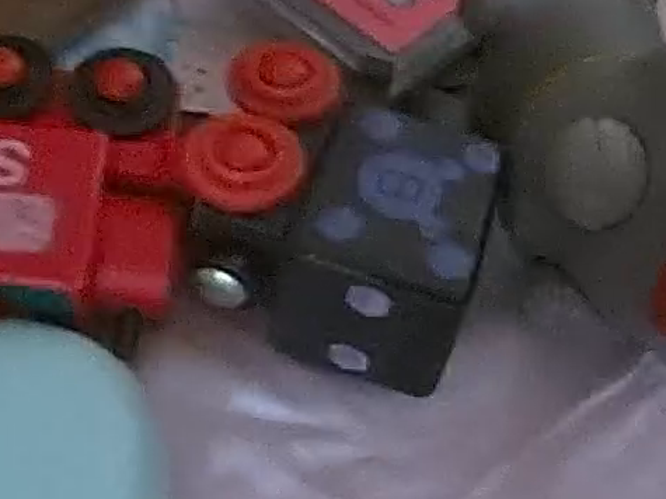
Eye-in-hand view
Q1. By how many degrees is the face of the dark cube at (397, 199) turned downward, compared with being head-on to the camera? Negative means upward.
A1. -41

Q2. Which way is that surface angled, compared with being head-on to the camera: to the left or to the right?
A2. right

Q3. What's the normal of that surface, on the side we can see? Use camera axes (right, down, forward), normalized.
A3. (0.09, -0.62, -0.78)

